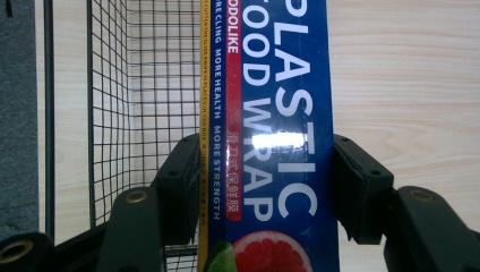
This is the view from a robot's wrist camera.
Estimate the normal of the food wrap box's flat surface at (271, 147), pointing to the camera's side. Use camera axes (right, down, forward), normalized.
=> [0.17, -0.19, -0.97]
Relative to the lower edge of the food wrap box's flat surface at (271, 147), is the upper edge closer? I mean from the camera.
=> No.
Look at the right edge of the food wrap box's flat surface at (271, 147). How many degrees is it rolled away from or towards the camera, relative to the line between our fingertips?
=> 10 deg away.
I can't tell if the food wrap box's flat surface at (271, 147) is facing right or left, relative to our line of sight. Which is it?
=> Right.
